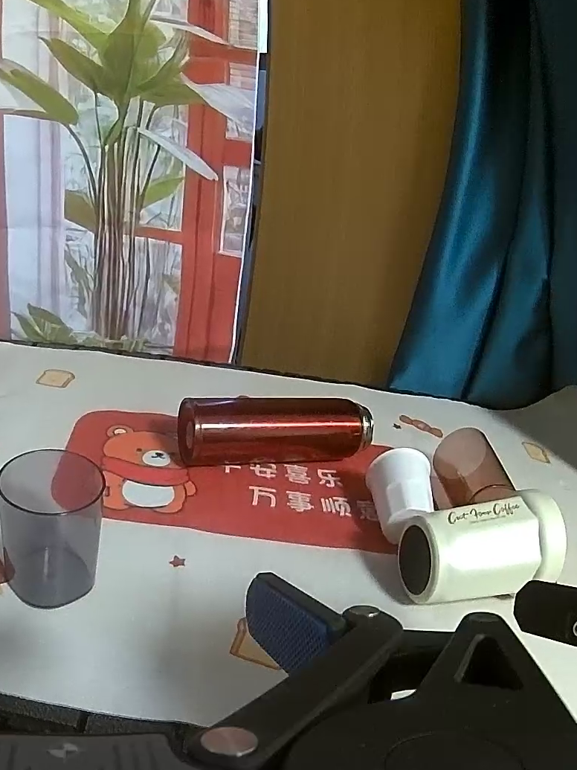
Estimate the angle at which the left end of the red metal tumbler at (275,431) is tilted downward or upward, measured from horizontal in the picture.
0°.
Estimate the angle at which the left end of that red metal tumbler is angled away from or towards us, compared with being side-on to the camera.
Towards by 25°.
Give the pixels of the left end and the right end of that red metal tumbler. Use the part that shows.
(177,432) and (372,431)
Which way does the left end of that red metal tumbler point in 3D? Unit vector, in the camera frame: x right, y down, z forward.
(-0.90, -0.02, -0.44)
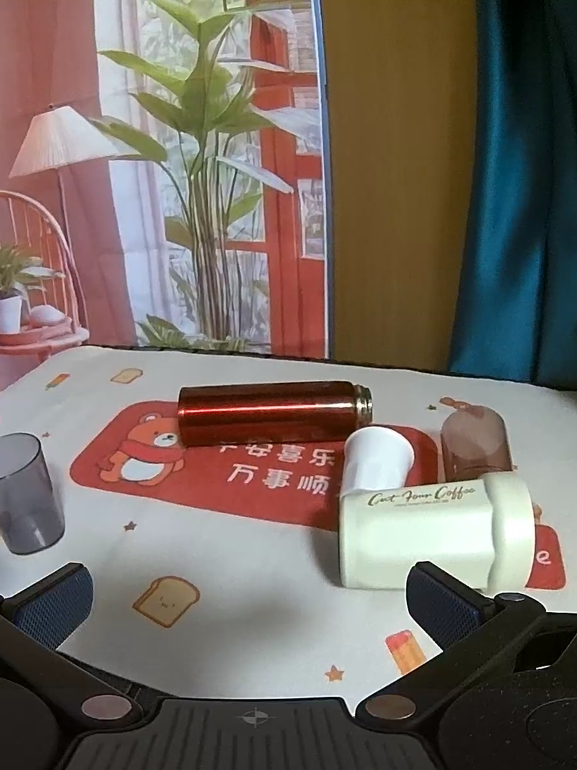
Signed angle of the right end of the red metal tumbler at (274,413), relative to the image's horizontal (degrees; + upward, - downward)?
4
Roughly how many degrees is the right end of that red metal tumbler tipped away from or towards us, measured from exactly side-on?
0°.
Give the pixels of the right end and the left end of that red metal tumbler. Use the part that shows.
(371,407) and (177,421)
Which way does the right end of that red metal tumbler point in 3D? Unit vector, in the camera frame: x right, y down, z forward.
(1.00, -0.07, 0.03)
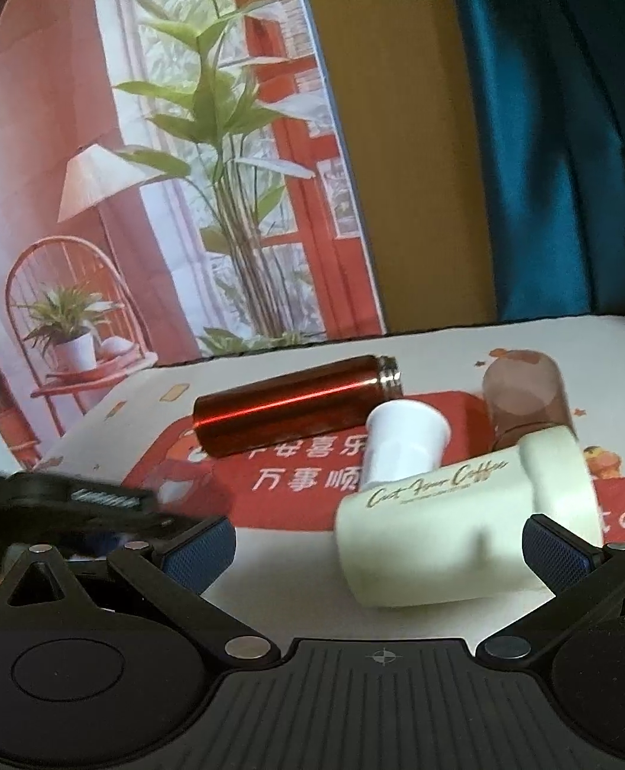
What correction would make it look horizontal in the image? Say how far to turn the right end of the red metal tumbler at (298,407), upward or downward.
Turn it down by 15°.
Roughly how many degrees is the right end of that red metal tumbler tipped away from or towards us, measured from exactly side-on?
Towards by 14°.
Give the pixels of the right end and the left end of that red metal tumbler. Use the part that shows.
(401,379) and (195,435)
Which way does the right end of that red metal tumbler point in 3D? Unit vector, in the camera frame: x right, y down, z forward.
(0.95, -0.26, -0.18)
